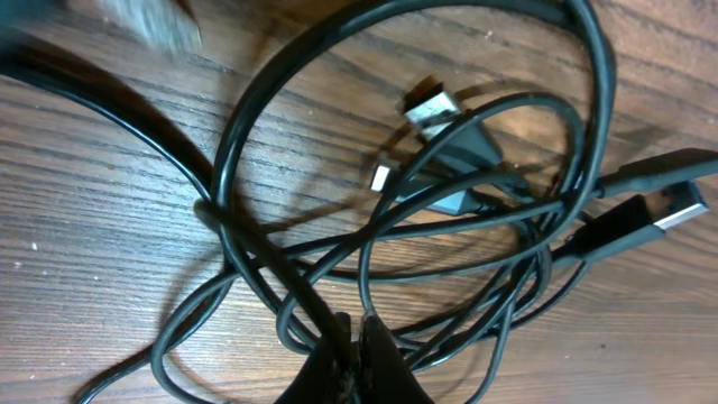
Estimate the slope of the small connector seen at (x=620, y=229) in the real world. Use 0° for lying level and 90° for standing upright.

16 degrees

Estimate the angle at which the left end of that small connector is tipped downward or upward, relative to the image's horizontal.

down by 26 degrees

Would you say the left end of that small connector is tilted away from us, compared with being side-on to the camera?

yes

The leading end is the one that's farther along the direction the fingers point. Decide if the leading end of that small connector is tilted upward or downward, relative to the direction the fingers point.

down

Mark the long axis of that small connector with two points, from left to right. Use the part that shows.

(x=554, y=262) and (x=699, y=190)

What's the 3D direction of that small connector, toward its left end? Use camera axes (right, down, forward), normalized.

[-0.41, 0.52, 0.75]

